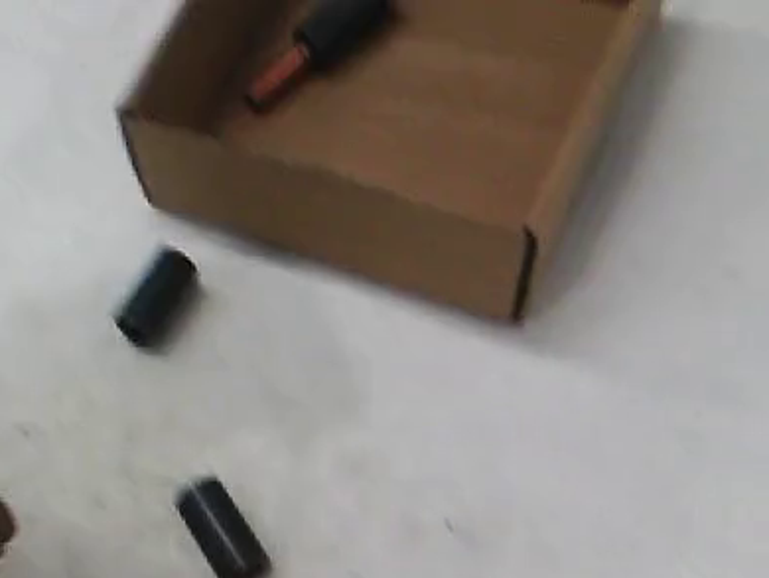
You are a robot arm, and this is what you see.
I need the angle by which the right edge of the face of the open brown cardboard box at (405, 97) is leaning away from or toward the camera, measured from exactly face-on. away from the camera by 2°
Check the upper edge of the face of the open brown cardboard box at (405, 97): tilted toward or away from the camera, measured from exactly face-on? away from the camera
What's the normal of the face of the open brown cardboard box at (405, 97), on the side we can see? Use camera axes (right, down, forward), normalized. (0.02, -0.52, -0.85)
